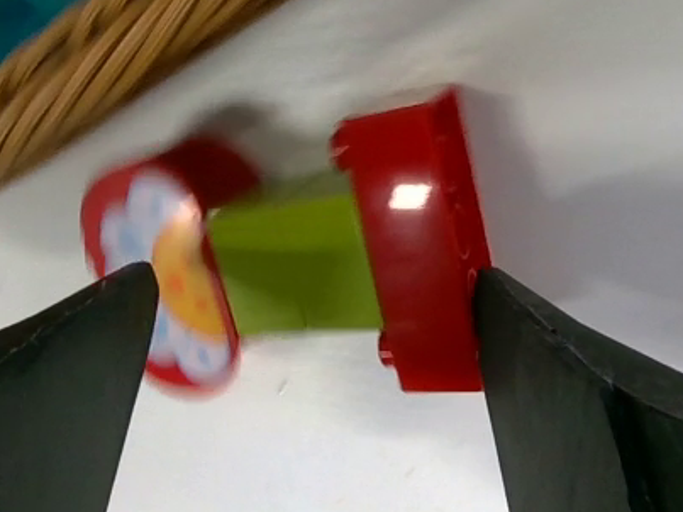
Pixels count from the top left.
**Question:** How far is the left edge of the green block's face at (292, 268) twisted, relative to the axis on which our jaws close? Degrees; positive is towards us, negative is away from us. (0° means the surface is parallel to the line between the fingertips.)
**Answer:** -20

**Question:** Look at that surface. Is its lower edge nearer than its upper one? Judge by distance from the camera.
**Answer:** no

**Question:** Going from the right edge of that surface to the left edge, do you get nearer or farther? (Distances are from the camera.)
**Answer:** farther

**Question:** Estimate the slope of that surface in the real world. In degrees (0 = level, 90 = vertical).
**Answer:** 1 deg

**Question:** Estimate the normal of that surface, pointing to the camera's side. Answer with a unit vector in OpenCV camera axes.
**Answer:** x=-0.35, y=0.36, z=-0.86

